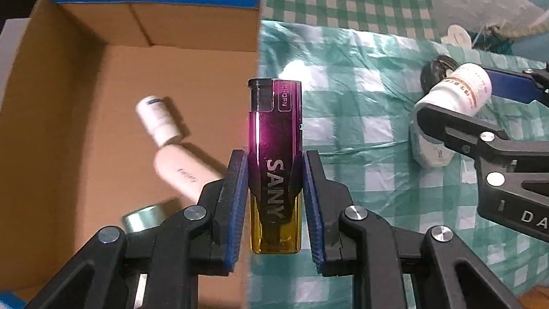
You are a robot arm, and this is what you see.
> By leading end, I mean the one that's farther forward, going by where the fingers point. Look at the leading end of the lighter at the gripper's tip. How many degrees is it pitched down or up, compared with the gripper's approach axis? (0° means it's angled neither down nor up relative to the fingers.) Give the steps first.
Ends: upper (278, 78); lower (274, 254)
Axis, lower to upper (right, down, forward): x=0.02, y=-0.99, z=-0.15
Fingers: x=-0.02, y=-0.49, z=0.87
Result: 69 degrees up
